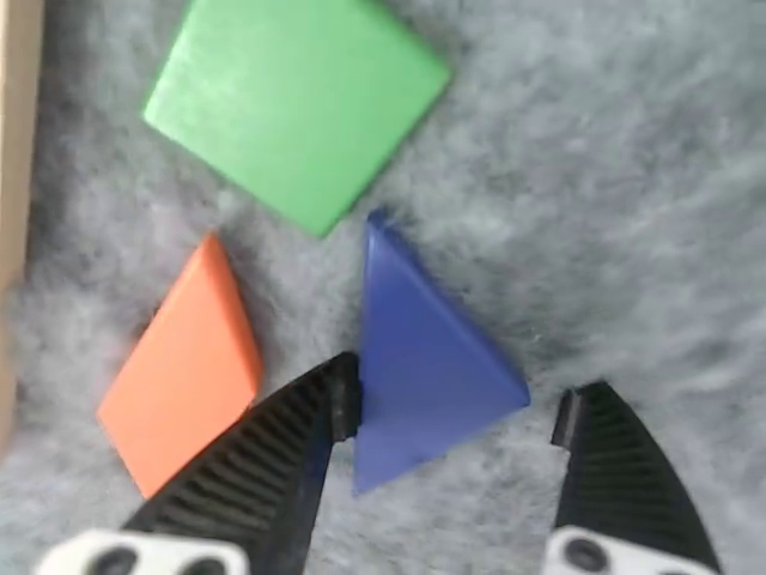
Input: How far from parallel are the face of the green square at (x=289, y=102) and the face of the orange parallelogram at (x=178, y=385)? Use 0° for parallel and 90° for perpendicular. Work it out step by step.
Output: Normal (right, down, forward): (-0.06, 0.49, -0.87)
Other normal: (-0.08, 0.48, -0.87)
Result: 1°
